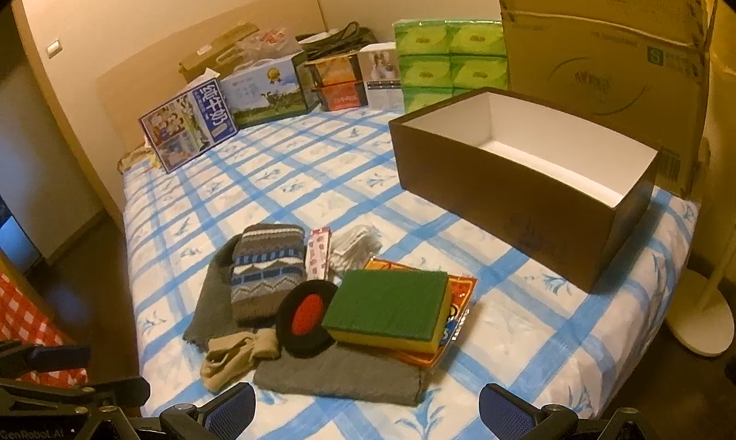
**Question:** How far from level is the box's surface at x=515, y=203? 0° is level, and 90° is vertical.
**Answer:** 89 degrees

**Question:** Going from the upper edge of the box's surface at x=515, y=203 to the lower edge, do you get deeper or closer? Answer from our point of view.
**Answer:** Deeper

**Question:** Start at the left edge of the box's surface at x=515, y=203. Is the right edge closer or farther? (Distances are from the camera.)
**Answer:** Closer

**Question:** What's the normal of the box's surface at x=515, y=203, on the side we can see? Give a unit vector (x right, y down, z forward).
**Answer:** [-0.79, 0.49, -0.38]

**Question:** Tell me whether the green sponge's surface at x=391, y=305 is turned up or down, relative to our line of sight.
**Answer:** Up

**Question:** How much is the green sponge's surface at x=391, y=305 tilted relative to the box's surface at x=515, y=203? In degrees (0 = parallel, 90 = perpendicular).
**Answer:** 81 degrees

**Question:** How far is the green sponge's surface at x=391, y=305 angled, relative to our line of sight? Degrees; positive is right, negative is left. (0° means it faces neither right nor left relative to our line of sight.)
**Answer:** -22

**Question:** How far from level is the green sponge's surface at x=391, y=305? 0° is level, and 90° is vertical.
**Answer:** 11 degrees

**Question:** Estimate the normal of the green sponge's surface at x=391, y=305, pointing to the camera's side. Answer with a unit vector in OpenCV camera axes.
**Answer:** [-0.36, -0.72, -0.60]

